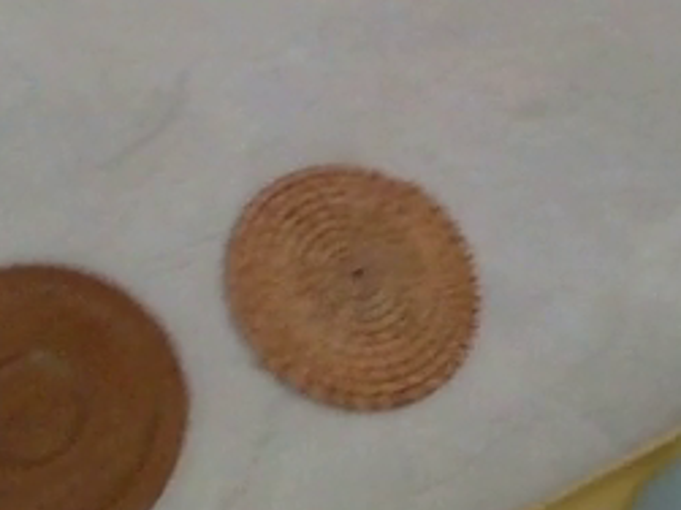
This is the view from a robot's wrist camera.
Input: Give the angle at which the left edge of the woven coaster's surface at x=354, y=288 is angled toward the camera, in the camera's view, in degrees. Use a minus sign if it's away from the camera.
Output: 17
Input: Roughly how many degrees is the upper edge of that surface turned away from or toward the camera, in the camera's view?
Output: 24 deg away from the camera
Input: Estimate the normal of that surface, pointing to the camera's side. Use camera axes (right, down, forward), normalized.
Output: [0.26, -0.42, -0.87]
